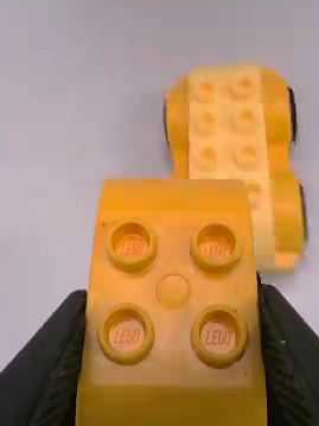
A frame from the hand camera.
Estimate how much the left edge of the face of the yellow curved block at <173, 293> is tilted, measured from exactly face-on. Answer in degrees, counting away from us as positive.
0
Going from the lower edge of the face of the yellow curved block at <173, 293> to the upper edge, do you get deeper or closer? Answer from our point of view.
Deeper.
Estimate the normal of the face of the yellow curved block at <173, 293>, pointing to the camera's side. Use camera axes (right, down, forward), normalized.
(-0.03, -0.39, -0.92)
